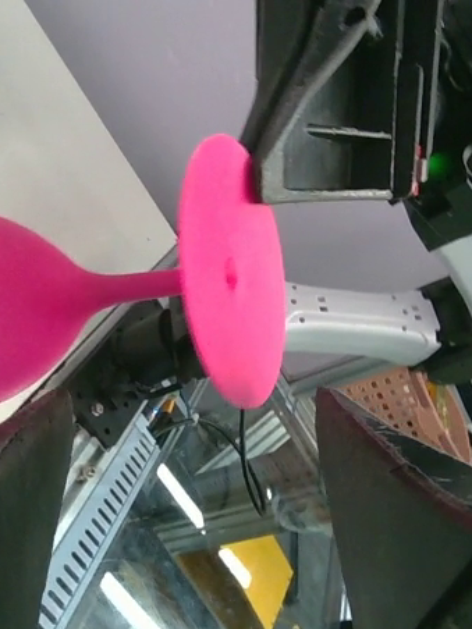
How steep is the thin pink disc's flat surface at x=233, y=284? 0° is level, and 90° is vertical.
16 degrees

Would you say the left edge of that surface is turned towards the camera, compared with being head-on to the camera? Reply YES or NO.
YES

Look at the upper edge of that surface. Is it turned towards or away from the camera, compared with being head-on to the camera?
away from the camera

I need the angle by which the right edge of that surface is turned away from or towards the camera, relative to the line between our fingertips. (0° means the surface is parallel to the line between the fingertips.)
63 degrees away from the camera

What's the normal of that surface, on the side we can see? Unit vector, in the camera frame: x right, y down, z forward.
[0.92, -0.13, -0.38]

